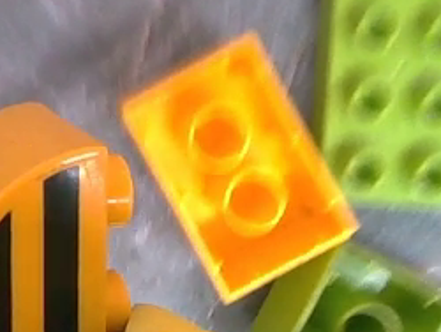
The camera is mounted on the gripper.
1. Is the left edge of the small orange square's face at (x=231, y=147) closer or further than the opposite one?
Closer.
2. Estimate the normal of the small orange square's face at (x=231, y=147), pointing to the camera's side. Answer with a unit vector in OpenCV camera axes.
[0.22, 0.16, -0.96]
